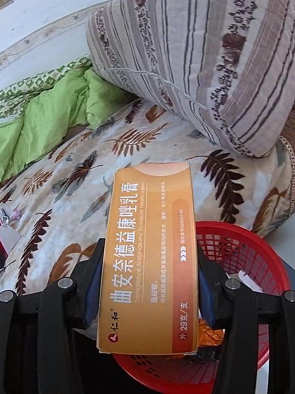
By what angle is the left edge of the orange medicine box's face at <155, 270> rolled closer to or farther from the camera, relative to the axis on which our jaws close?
6 degrees farther
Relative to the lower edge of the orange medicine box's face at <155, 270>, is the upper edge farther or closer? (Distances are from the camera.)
farther
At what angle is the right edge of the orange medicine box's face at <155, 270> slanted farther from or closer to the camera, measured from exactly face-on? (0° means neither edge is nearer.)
4 degrees closer
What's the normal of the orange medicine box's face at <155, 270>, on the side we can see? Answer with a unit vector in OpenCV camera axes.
(-0.10, -0.50, -0.86)
